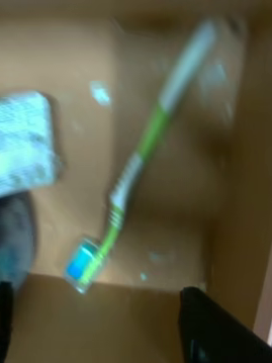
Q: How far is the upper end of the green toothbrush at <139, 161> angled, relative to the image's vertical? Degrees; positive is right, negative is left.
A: 26
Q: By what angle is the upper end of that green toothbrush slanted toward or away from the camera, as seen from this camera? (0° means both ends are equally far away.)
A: toward the camera by 20 degrees
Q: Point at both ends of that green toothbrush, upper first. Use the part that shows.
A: <207, 19> and <77, 290>
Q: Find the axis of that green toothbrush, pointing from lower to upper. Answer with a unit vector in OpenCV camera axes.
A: x=0.41, y=-0.84, z=-0.34
